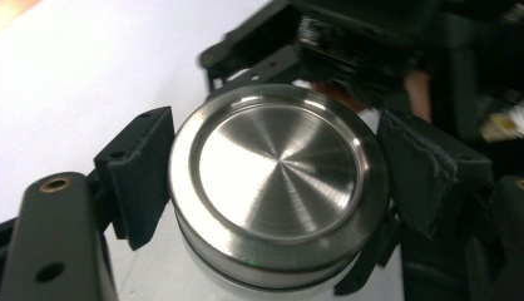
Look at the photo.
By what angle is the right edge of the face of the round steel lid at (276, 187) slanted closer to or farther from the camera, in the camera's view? 7° farther.
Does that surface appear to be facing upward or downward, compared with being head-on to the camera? Up.
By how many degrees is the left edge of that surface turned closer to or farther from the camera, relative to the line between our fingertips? 3° closer.
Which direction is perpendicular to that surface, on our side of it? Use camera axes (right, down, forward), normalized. [0.07, -0.53, -0.85]
